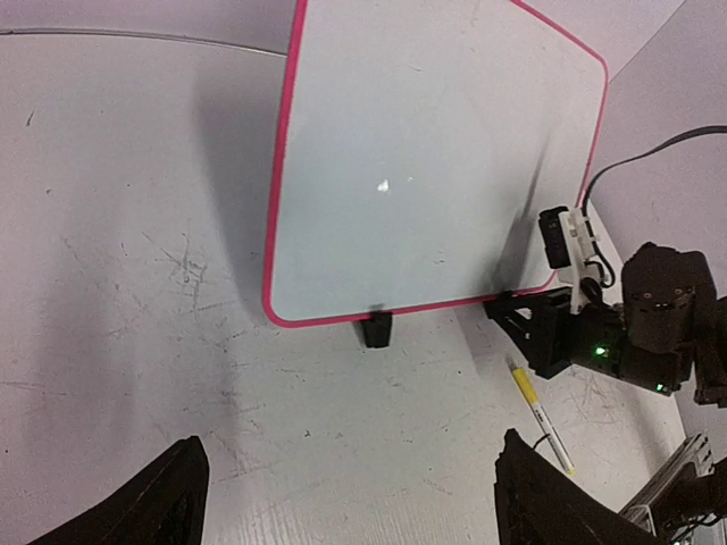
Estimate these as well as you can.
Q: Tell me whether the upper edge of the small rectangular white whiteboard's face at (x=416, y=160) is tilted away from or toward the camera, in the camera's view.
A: toward
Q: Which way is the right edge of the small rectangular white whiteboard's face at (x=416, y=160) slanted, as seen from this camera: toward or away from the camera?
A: away
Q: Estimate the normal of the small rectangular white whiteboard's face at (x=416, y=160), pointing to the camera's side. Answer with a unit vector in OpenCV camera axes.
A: [0.44, 0.45, -0.78]
